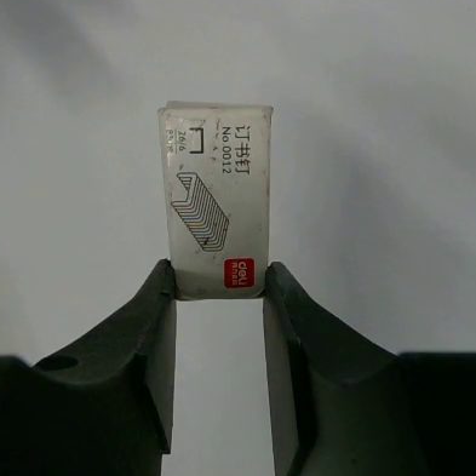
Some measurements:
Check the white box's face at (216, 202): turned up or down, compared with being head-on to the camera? down
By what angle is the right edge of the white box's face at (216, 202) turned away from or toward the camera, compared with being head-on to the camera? 1° away
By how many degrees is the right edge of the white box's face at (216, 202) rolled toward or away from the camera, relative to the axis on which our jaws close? 2° away
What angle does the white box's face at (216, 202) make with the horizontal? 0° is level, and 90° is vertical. 39°
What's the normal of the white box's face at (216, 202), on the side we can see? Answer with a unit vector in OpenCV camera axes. [0.06, 0.27, -0.96]
